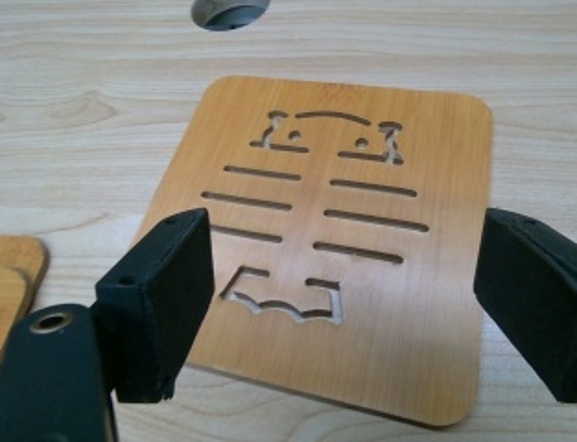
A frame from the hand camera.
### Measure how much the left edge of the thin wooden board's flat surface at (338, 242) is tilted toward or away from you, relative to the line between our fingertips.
7 deg away from me

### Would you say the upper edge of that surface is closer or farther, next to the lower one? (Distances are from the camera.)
farther

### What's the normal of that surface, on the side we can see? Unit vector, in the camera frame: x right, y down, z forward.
(-0.16, -0.46, -0.87)

